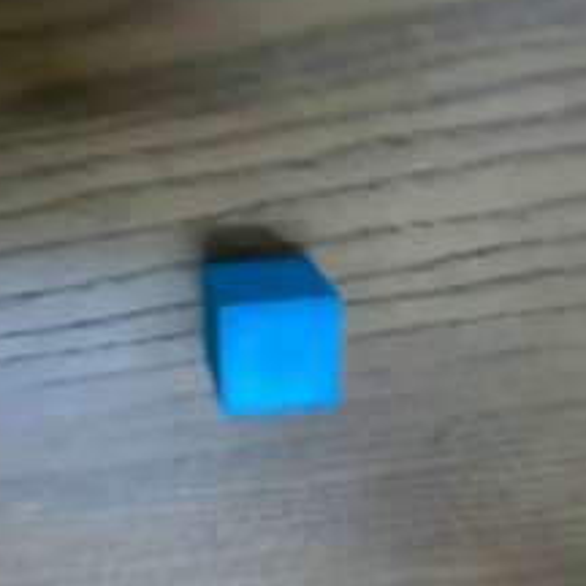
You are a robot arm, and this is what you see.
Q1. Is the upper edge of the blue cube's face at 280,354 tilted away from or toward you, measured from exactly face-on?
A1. toward

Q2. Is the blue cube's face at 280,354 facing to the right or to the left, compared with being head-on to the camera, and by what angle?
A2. 13 degrees right

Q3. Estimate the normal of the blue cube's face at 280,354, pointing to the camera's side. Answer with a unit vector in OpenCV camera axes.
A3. [0.22, 0.29, -0.93]

